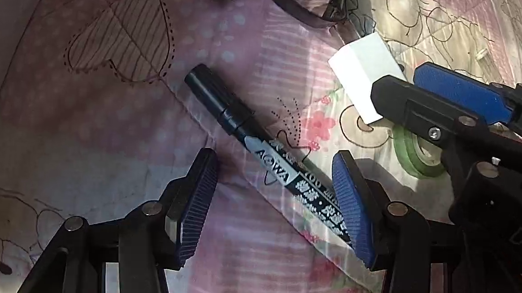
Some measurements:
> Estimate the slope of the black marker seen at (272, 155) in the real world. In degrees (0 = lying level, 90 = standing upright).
2 degrees
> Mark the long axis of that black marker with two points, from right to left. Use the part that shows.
(358, 236) and (191, 70)
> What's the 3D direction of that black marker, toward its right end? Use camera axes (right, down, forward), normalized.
[0.70, 0.71, 0.03]
